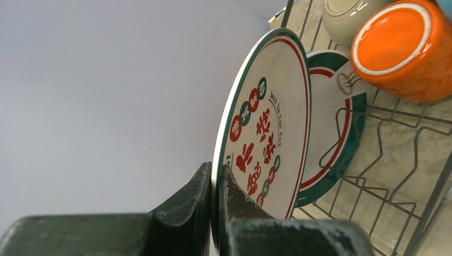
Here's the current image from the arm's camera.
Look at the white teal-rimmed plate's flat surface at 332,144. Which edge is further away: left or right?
Right.

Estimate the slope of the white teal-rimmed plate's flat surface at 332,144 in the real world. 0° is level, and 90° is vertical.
85 degrees.

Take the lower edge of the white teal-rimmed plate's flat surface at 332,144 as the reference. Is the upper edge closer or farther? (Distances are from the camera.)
Closer.

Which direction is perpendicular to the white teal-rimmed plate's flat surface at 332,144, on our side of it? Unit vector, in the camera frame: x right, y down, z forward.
(0.38, 0.21, -0.90)

